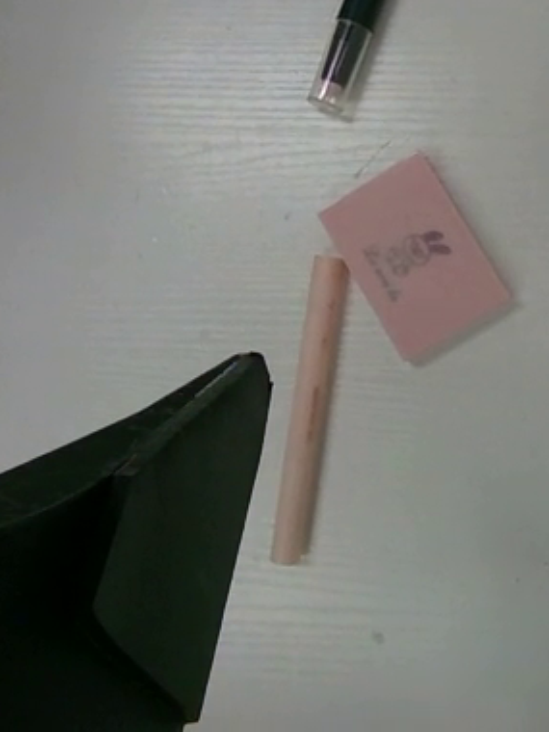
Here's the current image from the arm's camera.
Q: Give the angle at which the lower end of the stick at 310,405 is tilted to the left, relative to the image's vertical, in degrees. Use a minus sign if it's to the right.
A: 8
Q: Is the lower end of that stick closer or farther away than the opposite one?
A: farther away
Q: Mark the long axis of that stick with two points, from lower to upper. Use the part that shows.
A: 287,564 and 332,256
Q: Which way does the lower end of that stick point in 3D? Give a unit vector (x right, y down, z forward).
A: (-0.13, 0.98, 0.13)
